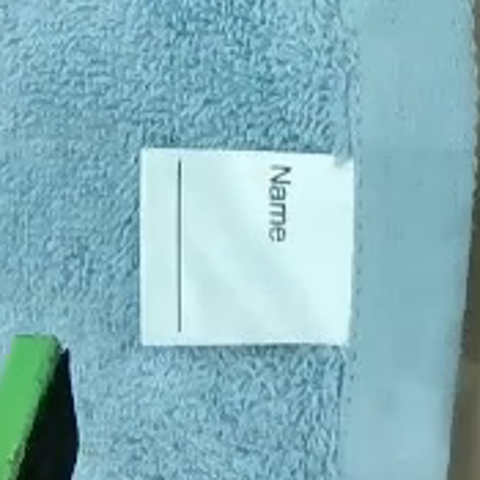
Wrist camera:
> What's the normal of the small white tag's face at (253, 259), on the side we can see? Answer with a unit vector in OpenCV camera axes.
[-0.21, 0.32, -0.92]
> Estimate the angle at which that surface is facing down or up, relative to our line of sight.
Down by 20 degrees.
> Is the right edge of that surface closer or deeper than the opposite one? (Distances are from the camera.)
Closer.
